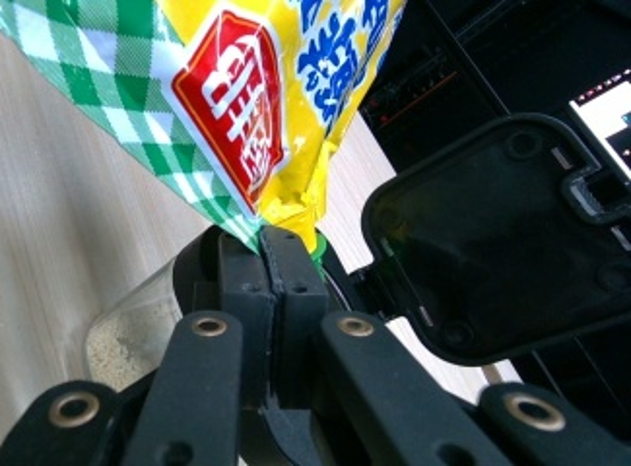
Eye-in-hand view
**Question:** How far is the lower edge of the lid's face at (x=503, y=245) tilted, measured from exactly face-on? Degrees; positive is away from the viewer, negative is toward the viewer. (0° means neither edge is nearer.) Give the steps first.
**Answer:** Normal (right, down, forward): (-0.36, -0.02, -0.93)
Result: 0

